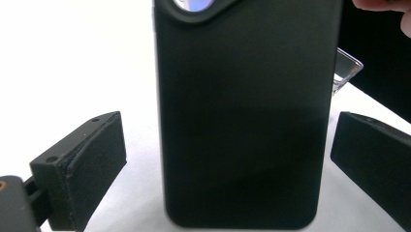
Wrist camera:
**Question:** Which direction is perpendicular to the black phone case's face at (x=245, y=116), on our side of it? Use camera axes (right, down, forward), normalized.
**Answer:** x=0.04, y=0.24, z=-0.97

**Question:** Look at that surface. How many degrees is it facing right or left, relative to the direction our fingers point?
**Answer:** Right by 2 degrees.

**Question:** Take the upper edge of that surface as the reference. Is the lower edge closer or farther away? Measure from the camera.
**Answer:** Farther away.

